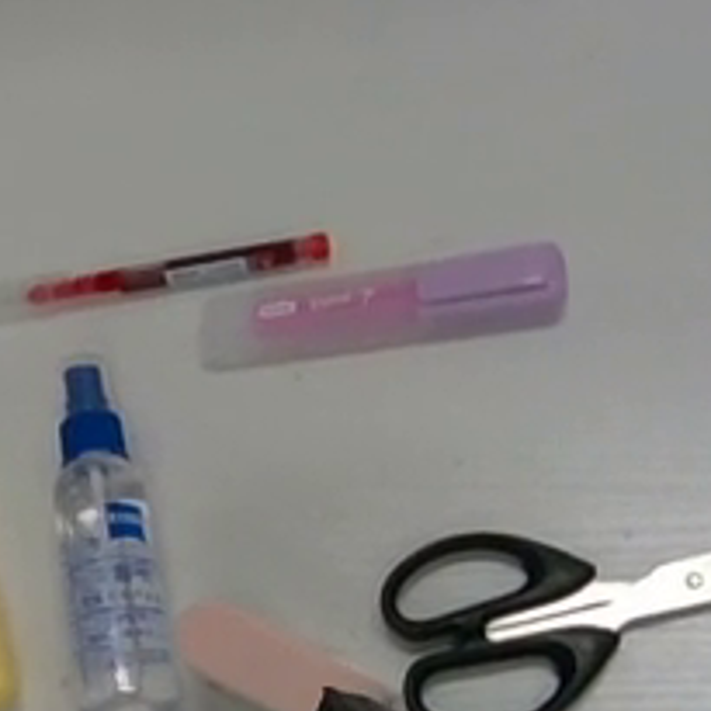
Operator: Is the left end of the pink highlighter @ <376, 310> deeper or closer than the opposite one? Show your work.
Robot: Ends: left <199, 335>; right <566, 283>
Axis, right to left (right, down, forward): [-0.97, 0.11, 0.20]
Result: Deeper.
